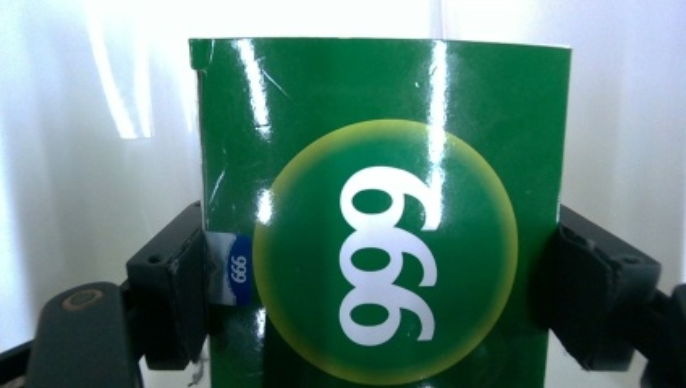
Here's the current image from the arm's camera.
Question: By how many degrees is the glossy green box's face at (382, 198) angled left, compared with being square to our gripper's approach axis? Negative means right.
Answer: -2

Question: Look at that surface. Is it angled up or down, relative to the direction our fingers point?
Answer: Up.

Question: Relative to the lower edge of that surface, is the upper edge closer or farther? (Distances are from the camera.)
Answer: Closer.

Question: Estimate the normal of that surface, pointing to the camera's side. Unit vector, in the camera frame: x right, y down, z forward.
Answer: [0.04, 0.13, -0.99]

